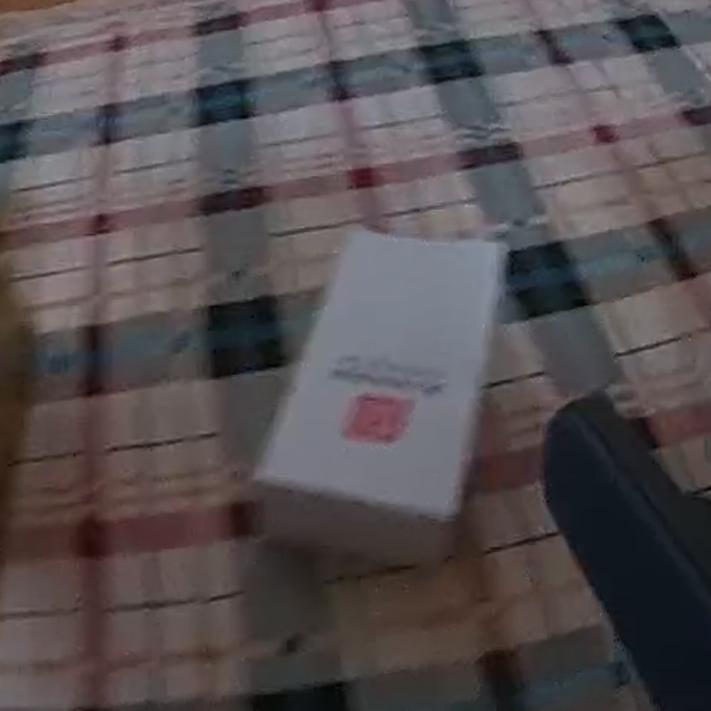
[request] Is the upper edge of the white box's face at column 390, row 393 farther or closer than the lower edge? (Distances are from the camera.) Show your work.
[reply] Normal (right, down, forward): x=-0.03, y=-0.62, z=-0.78
Result: Farther.
